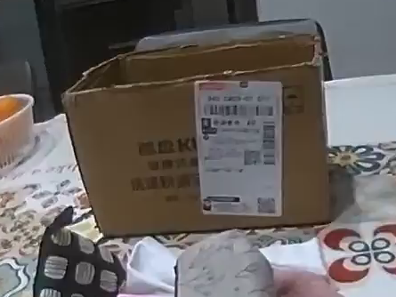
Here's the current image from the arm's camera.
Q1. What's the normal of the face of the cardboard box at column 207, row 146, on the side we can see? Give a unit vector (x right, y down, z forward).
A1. [-0.21, 0.40, -0.89]

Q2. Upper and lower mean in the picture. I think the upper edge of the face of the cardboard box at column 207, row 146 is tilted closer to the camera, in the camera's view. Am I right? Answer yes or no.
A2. Yes.

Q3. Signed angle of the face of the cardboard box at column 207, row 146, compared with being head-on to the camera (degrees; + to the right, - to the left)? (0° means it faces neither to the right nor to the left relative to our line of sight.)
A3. -12

